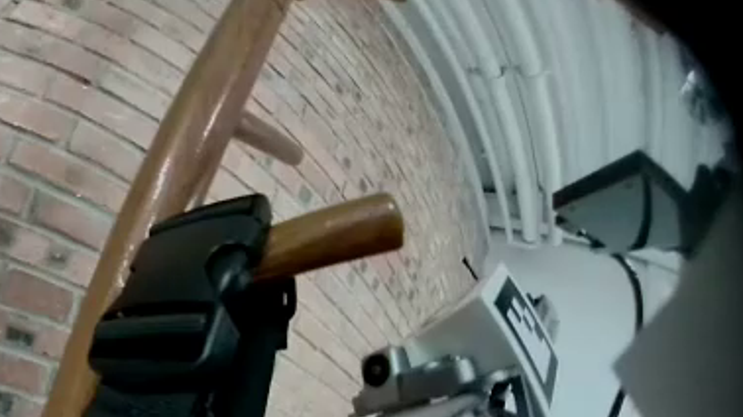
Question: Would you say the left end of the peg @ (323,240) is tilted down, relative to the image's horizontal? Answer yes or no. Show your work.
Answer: Ends: left (250,267); right (402,216)
Result: Yes.

